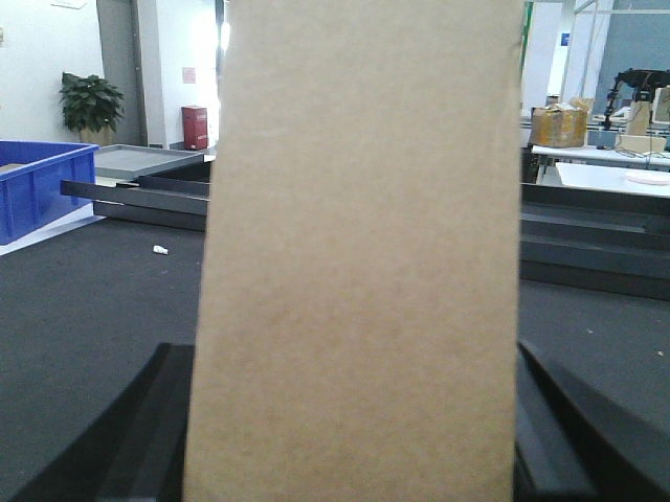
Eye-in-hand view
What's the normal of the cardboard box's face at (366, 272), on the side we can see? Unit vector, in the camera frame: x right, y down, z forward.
[-0.05, -0.01, -1.00]
